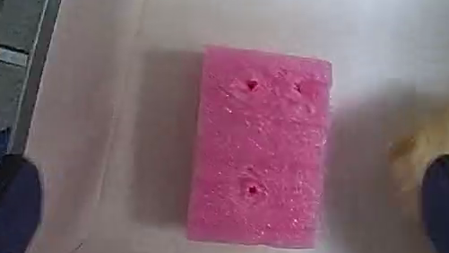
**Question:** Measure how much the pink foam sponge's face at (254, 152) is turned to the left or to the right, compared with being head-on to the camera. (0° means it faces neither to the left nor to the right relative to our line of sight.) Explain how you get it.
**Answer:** Normal (right, down, forward): [0.08, 0.02, -1.00]
Result: Right by 8°

